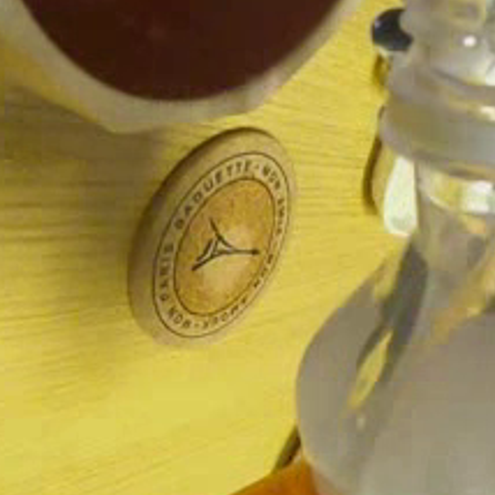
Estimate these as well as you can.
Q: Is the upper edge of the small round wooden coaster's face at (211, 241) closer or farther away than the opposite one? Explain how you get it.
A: Normal (right, down, forward): [0.76, 0.34, -0.56]
Result: Closer.
